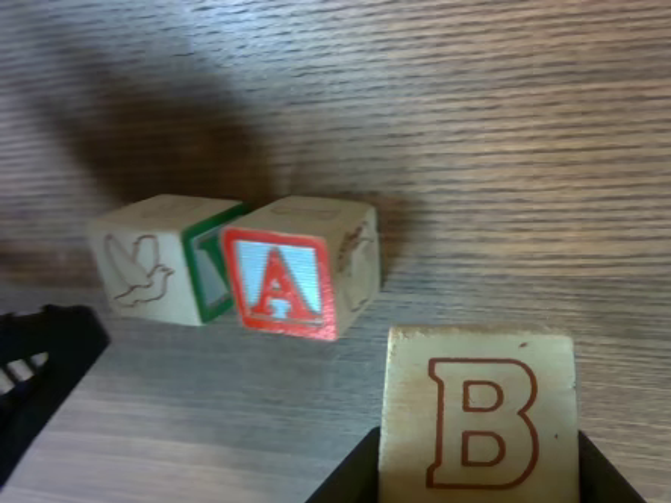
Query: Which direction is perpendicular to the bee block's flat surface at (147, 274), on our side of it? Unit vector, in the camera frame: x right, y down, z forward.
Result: x=-0.45, y=0.36, z=-0.82
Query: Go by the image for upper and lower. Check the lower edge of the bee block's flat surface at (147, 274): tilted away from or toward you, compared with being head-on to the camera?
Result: away
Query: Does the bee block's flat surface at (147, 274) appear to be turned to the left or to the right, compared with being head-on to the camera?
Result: left
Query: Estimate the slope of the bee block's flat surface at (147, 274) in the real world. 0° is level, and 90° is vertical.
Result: 1°
